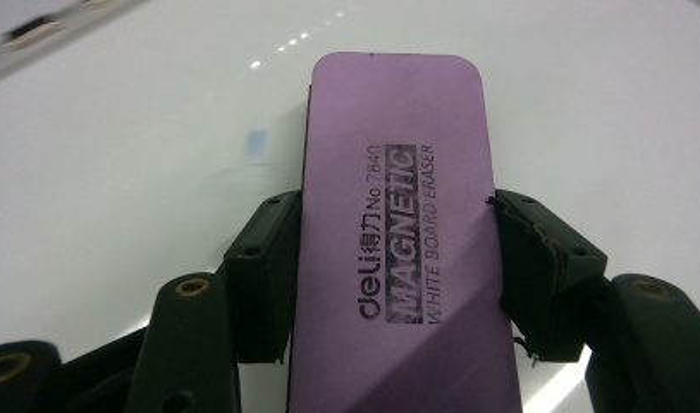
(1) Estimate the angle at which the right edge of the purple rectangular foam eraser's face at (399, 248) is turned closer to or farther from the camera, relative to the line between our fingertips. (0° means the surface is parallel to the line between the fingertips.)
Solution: 2° farther
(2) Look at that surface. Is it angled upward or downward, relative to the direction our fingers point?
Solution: up
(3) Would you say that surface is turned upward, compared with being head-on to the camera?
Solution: yes
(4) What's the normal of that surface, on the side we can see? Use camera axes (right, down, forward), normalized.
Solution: (0.00, -0.33, -0.94)
